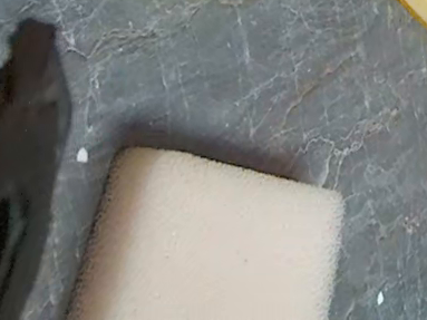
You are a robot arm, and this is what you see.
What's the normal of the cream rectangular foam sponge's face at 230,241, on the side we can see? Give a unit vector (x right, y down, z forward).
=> [0.63, 0.09, -0.77]
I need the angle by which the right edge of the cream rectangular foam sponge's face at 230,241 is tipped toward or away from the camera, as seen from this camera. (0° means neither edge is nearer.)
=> Away by 41°.
